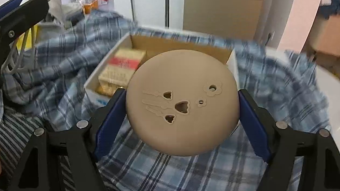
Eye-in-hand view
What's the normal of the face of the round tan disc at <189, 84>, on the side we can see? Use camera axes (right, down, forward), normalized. [-0.05, -0.40, -0.92]
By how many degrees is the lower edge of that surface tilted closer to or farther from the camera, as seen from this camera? Closer by 27 degrees.
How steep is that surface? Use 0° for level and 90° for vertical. 15 degrees.
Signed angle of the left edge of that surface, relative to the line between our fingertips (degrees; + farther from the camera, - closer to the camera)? 0
